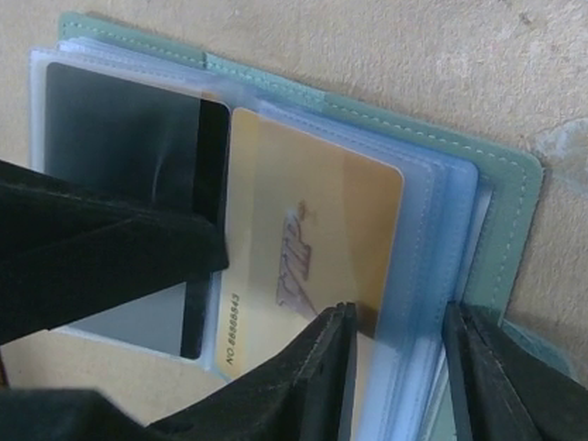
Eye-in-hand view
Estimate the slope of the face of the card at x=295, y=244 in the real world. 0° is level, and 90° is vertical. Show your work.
Normal (right, down, forward): x=-0.57, y=0.29, z=-0.77
Up: x=-0.59, y=0.26, z=-0.76
Result: 2 deg
